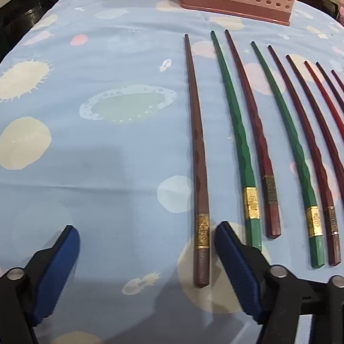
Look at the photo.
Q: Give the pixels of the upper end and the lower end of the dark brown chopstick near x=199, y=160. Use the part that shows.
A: x=185, y=34 and x=201, y=287
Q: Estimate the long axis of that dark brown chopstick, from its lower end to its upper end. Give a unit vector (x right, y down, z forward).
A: (0.01, -0.87, 0.49)
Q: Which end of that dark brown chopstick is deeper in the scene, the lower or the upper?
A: The upper end
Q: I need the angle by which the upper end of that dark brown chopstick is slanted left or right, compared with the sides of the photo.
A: Left by 4°
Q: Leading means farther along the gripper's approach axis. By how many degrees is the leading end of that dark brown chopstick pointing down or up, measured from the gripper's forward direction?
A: Up by 44°
